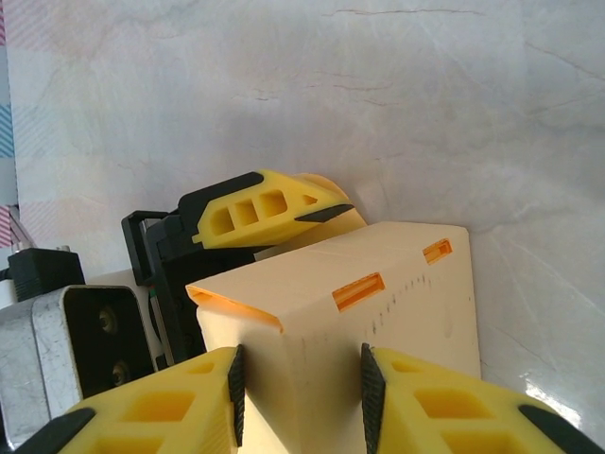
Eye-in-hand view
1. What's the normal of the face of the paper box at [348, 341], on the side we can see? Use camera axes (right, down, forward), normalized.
(0.69, -0.06, -0.72)
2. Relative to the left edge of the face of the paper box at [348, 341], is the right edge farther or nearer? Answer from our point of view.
Farther
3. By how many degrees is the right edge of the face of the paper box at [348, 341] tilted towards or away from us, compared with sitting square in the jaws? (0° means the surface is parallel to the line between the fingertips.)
43° away
